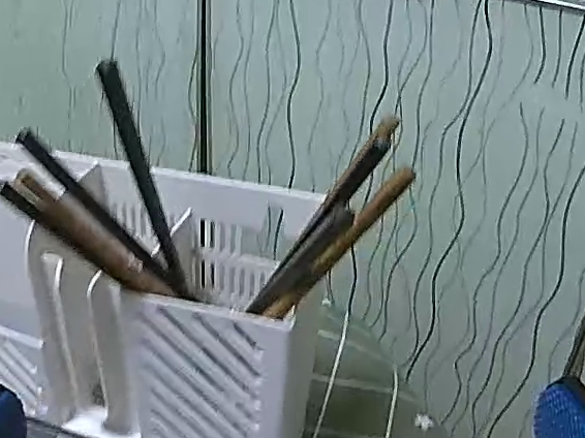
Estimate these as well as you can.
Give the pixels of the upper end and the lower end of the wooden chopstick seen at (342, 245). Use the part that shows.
(412, 168) and (271, 322)
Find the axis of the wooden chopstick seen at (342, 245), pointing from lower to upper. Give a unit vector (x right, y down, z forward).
[0.47, -0.60, -0.65]
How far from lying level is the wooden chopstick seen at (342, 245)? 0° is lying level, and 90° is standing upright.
60°.
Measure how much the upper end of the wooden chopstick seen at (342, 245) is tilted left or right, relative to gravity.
27° right.
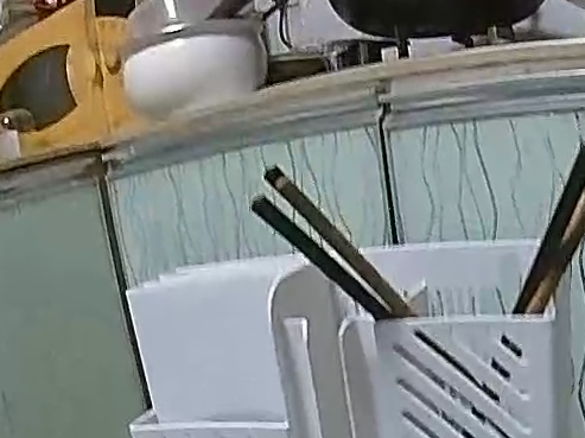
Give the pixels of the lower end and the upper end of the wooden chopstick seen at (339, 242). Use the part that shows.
(410, 317) and (267, 168)
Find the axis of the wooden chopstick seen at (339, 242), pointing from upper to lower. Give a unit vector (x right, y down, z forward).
[0.67, 0.69, 0.29]
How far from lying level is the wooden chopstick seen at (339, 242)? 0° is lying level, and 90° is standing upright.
54°.
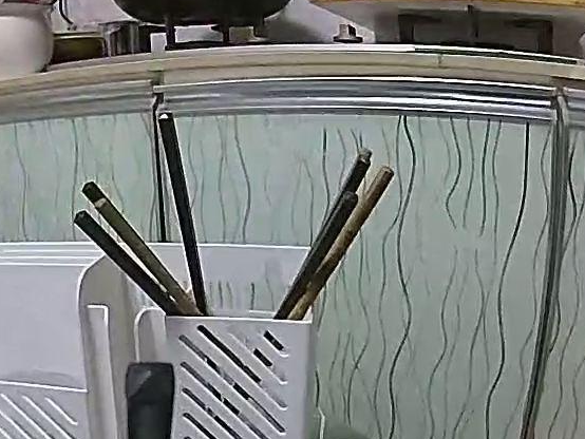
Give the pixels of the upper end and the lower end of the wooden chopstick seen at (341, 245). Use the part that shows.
(389, 167) and (291, 323)
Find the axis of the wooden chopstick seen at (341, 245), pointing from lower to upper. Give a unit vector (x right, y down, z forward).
[0.46, -0.80, -0.39]
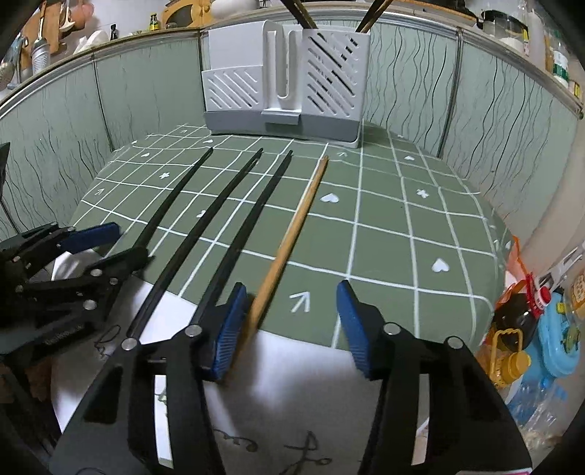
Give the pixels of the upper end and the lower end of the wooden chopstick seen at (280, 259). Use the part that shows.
(327, 156) and (233, 361)
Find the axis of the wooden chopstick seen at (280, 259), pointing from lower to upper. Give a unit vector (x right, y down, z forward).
[0.31, -0.69, 0.65]
